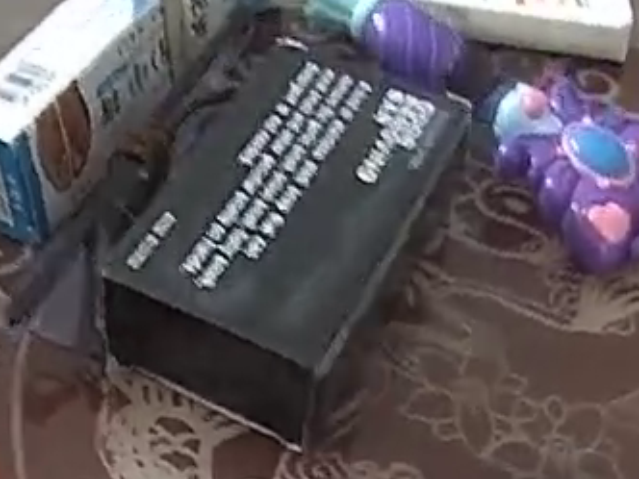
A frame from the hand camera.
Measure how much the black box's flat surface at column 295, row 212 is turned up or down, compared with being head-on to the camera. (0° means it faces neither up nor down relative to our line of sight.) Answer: 44 degrees up.
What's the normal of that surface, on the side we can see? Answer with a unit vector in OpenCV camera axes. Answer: [0.07, -0.68, -0.73]
